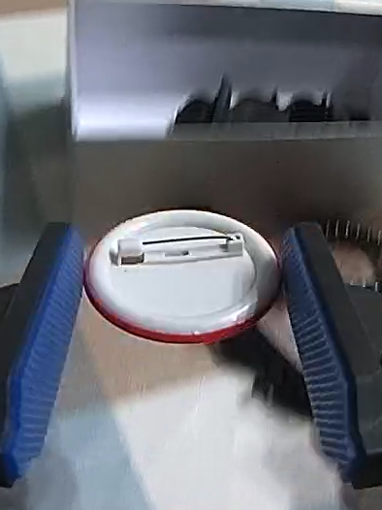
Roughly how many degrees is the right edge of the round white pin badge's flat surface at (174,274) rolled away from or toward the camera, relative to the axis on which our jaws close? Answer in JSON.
{"direction": "toward", "degrees": 1}

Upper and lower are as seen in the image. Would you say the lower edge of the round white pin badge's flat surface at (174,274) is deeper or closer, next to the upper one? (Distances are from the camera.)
closer

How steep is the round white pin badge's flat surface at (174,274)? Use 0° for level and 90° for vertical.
9 degrees

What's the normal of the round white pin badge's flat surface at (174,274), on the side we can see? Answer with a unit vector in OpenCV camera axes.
(0.01, -0.62, -0.79)

